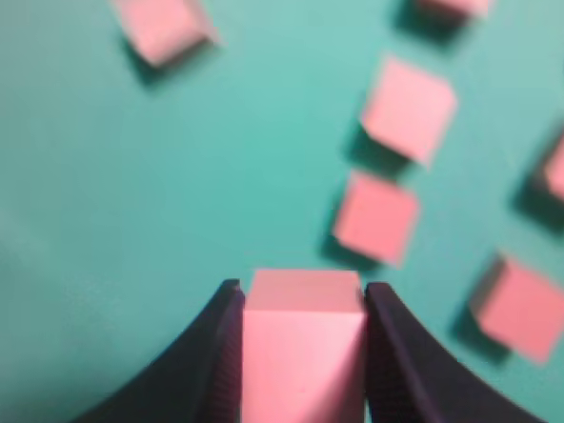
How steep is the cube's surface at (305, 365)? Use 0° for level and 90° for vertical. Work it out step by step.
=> Normal (right, down, forward): [-0.06, 0.18, -0.98]
Up: [-0.23, 0.18, -0.96]
Result: 10 degrees
